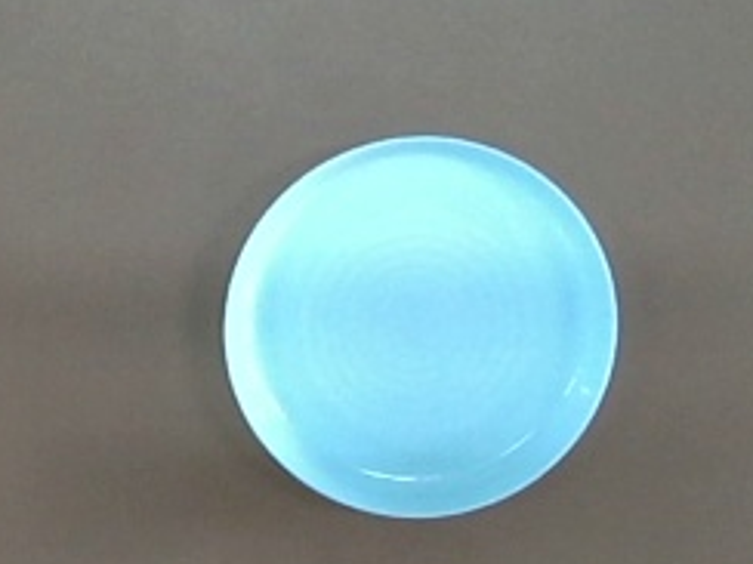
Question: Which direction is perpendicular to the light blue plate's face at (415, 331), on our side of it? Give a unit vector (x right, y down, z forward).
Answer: x=0.05, y=0.13, z=-0.99

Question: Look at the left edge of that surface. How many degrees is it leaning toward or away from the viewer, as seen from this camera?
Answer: 5° toward

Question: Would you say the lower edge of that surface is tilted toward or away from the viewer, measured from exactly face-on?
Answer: away

